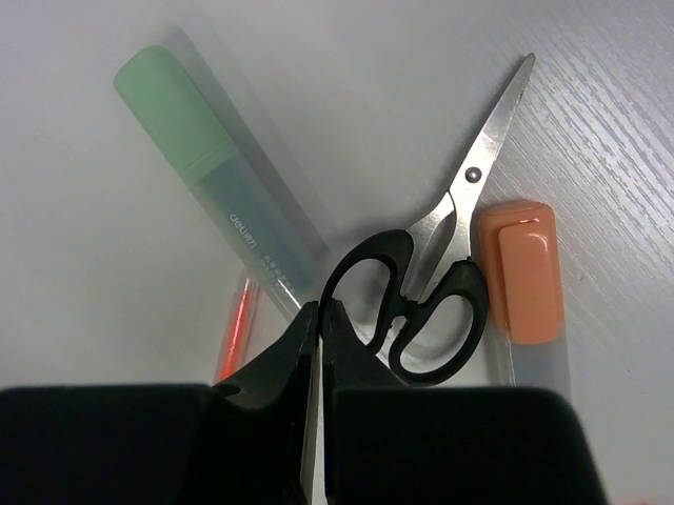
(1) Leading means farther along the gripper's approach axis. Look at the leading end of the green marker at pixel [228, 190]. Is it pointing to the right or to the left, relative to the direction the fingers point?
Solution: Left.
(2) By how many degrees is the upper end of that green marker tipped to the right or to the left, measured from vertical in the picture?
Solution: Left by 37°.
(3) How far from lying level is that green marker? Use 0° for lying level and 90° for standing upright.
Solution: 5°.
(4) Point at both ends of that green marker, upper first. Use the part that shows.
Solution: [129, 58] and [310, 302]
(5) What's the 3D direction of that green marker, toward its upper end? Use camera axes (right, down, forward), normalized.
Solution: (-0.59, -0.80, -0.02)
